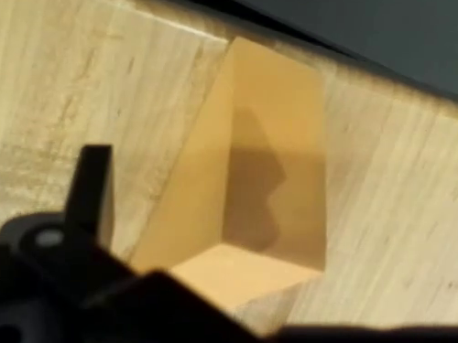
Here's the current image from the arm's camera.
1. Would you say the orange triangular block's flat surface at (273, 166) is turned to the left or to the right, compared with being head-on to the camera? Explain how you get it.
Normal (right, down, forward): x=0.49, y=-0.34, z=-0.80
Result: Right
